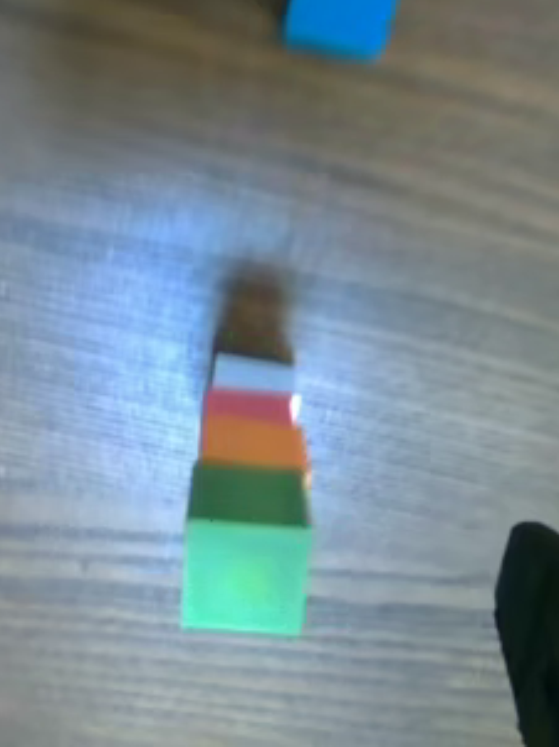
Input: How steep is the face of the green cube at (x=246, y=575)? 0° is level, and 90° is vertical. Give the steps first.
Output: Normal (right, down, forward): (0.06, 0.31, -0.95)
Up: (0.06, 0.34, -0.94)
Result: 2°
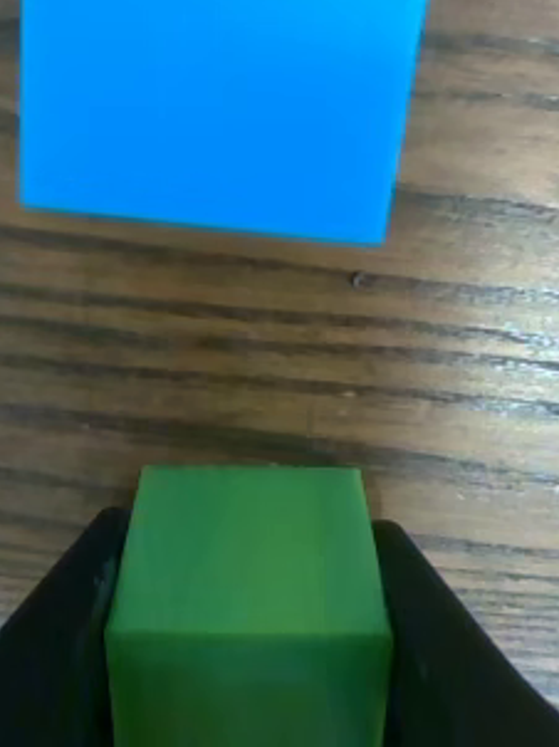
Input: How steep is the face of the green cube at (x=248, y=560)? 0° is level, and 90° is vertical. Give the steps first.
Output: Normal (right, down, forward): (0.05, -0.84, -0.55)
Up: (0.03, 0.44, -0.90)
Result: 83°
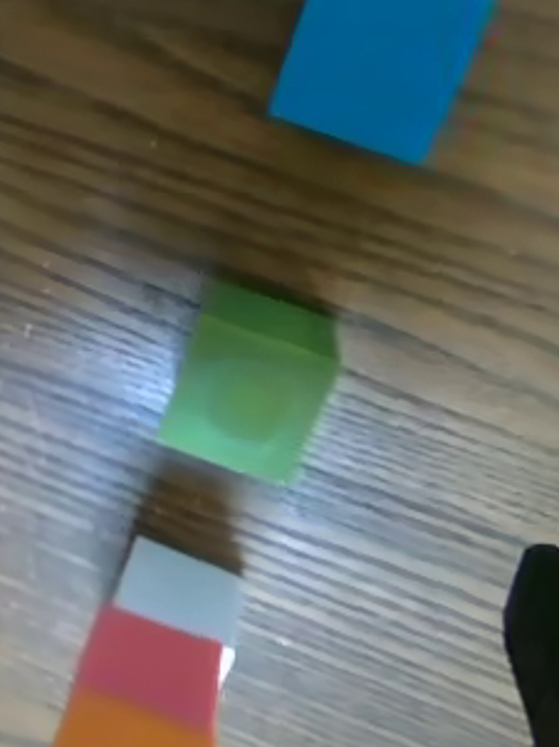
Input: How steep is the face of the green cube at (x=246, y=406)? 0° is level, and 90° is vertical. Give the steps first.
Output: Normal (right, down, forward): (0.00, 0.34, -0.94)
Up: (0.00, 0.34, -0.94)
Result: 0°
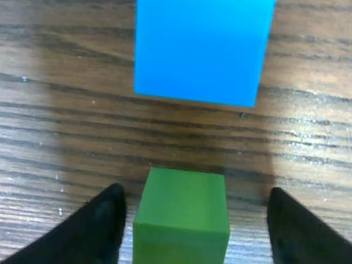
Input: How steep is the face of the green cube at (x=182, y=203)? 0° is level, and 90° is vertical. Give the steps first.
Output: Normal (right, down, forward): (0.10, -0.90, -0.42)
Up: (-0.09, 0.42, -0.90)
Result: 90°
